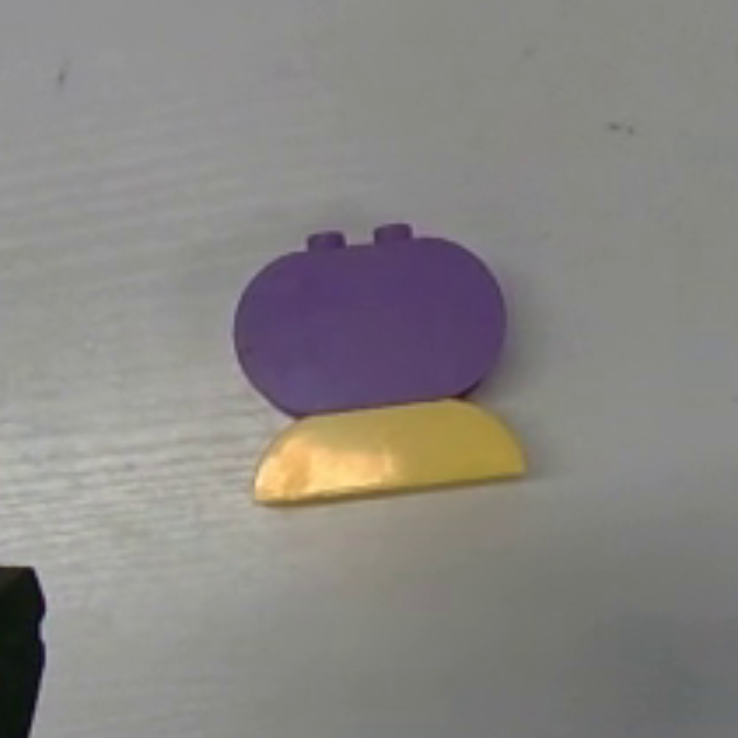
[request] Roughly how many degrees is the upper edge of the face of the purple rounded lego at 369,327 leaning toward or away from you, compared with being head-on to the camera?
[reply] 8 degrees away
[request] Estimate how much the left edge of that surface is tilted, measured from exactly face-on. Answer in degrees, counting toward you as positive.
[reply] -3
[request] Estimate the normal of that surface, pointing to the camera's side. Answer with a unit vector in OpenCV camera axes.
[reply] x=-0.06, y=-0.10, z=-0.99
